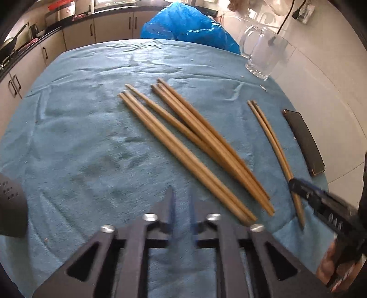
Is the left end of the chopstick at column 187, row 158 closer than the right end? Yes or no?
no

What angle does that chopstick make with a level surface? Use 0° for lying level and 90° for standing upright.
0°

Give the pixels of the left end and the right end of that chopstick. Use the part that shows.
column 121, row 92 and column 252, row 223

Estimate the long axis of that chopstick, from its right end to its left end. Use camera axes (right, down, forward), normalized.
(-0.70, -0.68, 0.22)

